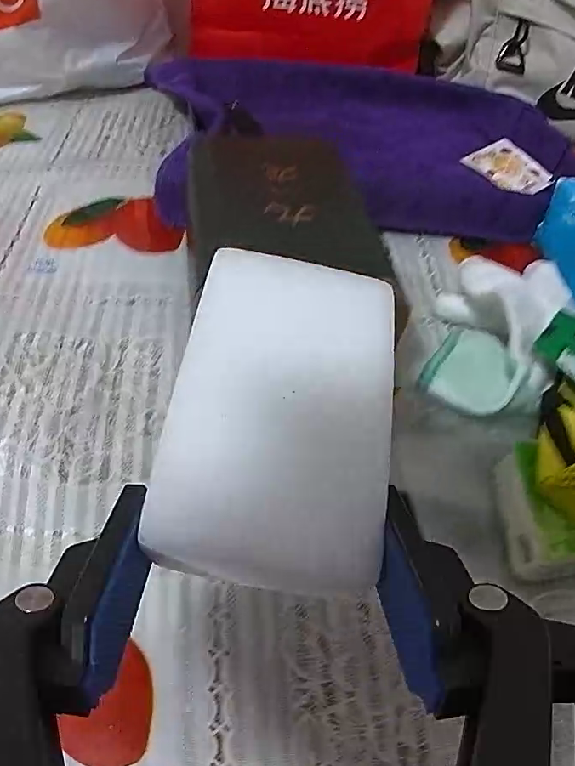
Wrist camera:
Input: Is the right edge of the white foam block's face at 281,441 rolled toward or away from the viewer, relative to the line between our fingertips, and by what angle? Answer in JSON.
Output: {"direction": "away", "degrees": 7}
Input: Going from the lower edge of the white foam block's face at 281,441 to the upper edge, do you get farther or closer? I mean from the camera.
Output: farther
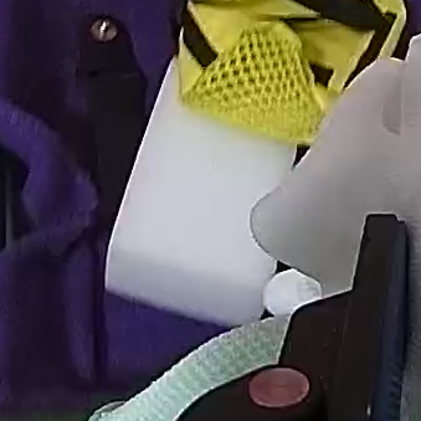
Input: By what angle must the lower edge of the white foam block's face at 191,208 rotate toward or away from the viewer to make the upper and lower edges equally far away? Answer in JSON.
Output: {"turn": "away", "degrees": 24}
